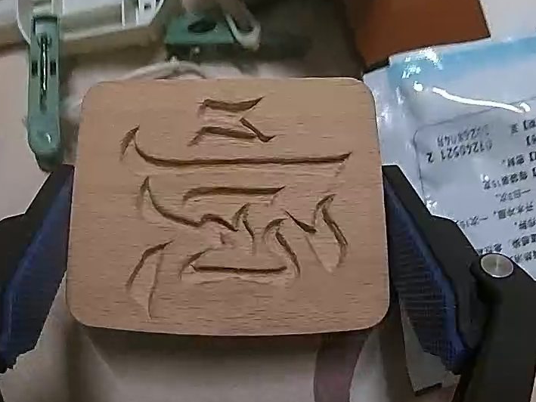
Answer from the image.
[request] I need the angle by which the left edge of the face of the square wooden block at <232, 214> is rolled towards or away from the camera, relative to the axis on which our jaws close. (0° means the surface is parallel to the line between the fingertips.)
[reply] Away by 4 degrees.
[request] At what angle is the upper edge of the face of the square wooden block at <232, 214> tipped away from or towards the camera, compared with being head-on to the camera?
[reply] Away by 5 degrees.
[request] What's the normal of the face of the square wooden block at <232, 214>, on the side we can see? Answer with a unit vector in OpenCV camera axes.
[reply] (0.01, -0.11, -0.99)
